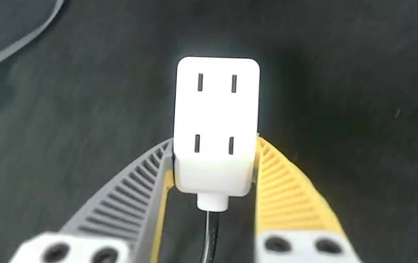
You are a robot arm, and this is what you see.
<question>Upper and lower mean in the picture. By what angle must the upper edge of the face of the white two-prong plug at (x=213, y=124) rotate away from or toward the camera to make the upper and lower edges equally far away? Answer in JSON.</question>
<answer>{"turn": "away", "degrees": 5}</answer>
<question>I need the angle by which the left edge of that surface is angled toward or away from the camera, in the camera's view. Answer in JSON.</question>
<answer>{"direction": "away", "degrees": 3}</answer>
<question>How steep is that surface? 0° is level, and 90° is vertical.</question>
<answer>7°</answer>
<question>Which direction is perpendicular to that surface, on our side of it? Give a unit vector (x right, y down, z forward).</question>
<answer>(-0.08, 0.11, -0.99)</answer>
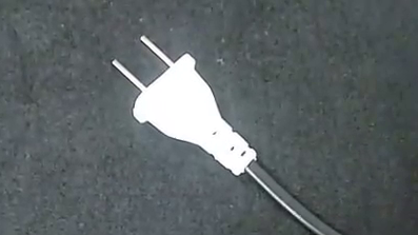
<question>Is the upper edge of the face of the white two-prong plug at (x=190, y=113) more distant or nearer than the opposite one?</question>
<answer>more distant</answer>
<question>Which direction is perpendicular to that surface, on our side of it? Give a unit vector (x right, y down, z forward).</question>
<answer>(-0.06, -0.38, -0.92)</answer>
